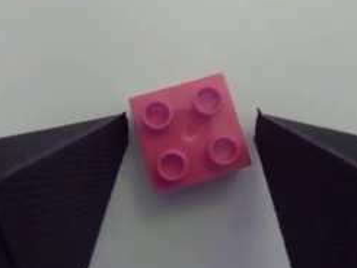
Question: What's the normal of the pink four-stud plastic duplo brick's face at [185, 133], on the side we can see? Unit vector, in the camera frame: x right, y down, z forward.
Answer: [0.00, 0.02, -1.00]

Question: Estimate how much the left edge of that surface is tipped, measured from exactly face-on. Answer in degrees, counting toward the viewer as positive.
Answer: 2

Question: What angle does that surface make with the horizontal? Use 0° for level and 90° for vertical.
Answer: 3°.

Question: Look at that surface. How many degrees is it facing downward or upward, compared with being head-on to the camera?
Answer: Downward by 1°.

